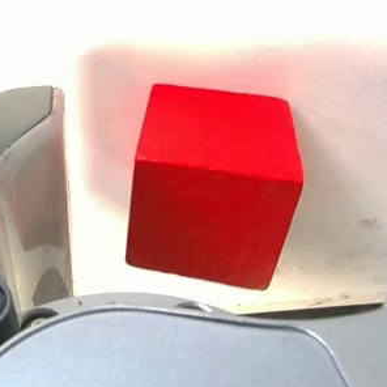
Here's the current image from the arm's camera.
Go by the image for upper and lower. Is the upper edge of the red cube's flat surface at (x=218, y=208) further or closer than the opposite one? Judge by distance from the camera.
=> Closer
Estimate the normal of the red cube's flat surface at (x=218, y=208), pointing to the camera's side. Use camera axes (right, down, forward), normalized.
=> x=-0.05, y=0.55, z=-0.84
